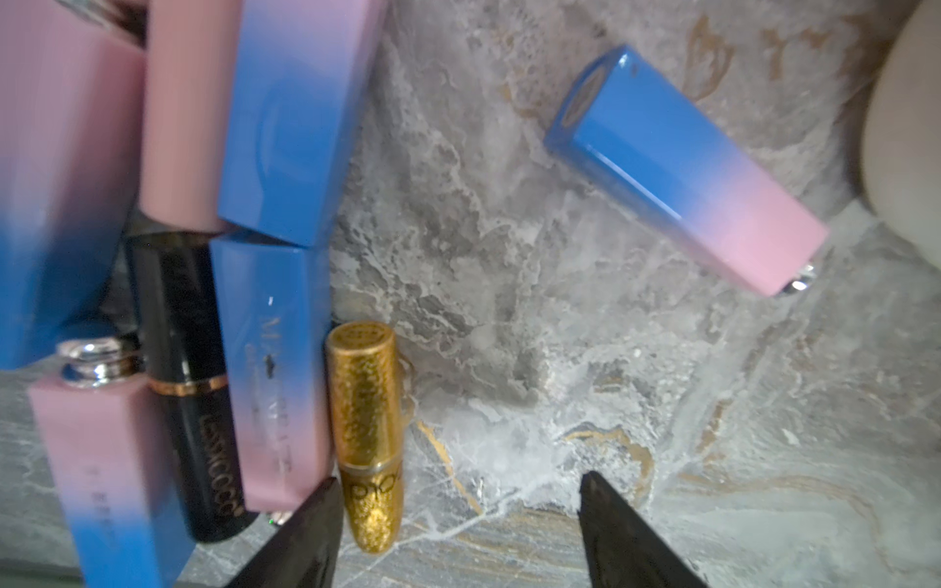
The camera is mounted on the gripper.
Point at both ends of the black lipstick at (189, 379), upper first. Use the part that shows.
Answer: (155, 220) and (224, 541)
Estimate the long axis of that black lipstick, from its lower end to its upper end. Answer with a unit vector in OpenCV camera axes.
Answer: (0.07, -0.95, -0.30)
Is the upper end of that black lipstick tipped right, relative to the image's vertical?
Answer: no
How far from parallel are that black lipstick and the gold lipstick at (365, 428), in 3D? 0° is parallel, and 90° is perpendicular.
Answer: 6°
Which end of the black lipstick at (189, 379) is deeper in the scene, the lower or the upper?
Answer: the lower end
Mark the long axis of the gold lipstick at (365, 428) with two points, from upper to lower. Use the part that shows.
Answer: (349, 322) and (384, 552)
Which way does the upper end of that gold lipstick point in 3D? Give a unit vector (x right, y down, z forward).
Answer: (-0.03, -0.95, -0.31)
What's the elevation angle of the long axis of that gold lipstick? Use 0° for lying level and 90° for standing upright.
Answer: 2°
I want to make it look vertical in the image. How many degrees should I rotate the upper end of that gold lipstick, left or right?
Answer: turn it right by 9°
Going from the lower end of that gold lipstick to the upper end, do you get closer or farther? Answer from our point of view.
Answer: closer
